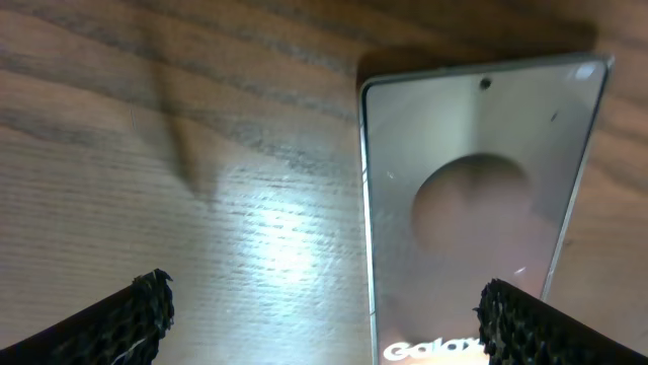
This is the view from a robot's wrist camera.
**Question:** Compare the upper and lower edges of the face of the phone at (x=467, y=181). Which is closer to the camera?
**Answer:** the upper edge

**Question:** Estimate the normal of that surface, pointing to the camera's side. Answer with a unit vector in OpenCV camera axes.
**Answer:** [0.06, 0.51, -0.86]

